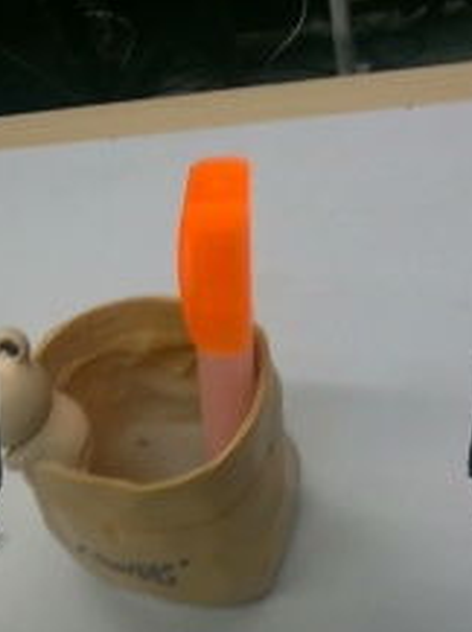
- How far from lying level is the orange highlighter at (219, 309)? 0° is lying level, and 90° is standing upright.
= 76°
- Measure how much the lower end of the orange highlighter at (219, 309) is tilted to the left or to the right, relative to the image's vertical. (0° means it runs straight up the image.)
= right by 4°
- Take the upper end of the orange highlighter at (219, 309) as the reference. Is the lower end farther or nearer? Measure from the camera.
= farther
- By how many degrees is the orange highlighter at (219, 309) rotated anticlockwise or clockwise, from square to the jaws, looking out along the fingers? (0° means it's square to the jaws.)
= anticlockwise by 7°
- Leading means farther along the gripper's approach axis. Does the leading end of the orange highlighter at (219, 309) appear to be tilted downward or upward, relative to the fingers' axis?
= down
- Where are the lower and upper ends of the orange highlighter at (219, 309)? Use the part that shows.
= (230, 458) and (208, 158)
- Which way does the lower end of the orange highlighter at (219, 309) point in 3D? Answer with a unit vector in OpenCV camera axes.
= (0.05, 0.82, 0.56)
